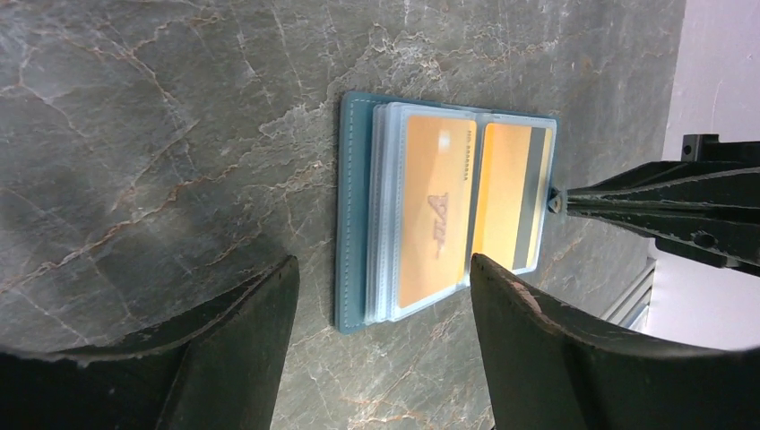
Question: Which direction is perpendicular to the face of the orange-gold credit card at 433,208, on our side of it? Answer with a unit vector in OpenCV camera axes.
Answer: [0.65, 0.19, -0.74]

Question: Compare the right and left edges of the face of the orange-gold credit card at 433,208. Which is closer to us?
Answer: left

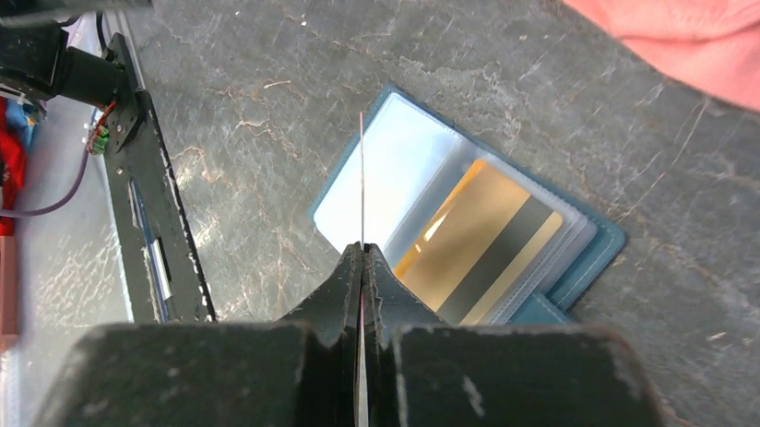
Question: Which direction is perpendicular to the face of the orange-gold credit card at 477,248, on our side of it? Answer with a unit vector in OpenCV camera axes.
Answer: [-0.64, -0.21, -0.74]

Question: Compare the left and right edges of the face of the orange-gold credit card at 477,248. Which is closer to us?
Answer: right

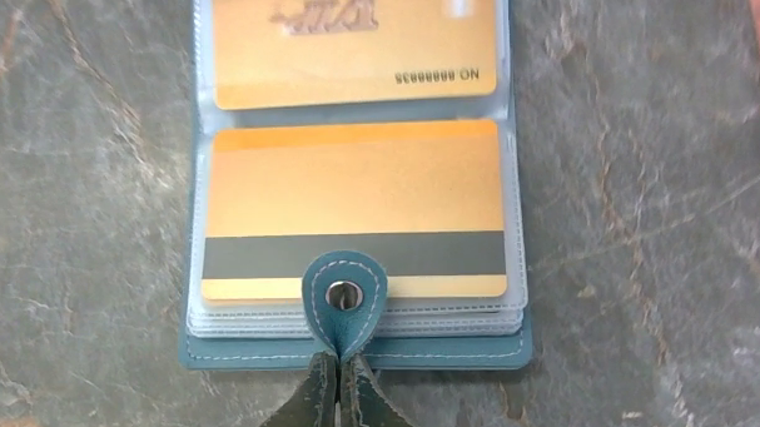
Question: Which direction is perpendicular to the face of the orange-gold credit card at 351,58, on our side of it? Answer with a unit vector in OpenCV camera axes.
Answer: [-0.02, -0.21, -0.98]

